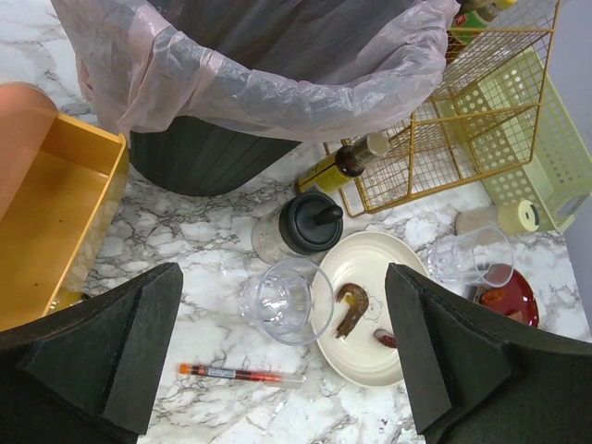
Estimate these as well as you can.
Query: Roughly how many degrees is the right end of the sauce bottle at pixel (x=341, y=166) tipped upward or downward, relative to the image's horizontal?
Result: upward by 29°
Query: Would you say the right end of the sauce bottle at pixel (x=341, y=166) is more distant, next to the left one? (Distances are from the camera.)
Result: no
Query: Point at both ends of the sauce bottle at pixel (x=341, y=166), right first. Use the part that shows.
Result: (x=388, y=141) and (x=296, y=191)
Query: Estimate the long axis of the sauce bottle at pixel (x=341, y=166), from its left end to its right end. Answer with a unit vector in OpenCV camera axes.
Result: x=0.51, y=-0.21, z=-0.84
